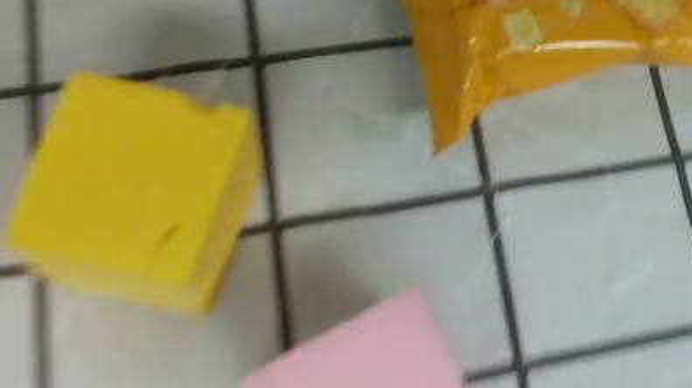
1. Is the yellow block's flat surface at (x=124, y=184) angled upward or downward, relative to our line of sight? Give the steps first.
Normal (right, down, forward): x=-0.01, y=-0.31, z=-0.95
Result: up
